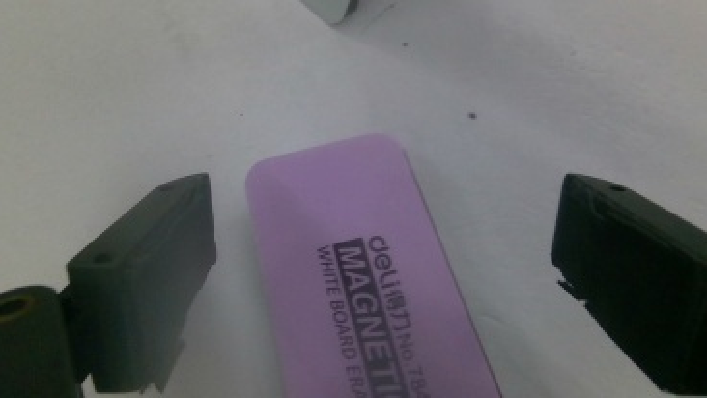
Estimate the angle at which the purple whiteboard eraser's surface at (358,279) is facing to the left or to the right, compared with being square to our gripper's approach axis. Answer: 4 deg left
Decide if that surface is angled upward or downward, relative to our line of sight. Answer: up
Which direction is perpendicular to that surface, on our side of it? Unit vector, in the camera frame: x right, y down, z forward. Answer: (-0.02, -0.37, -0.93)
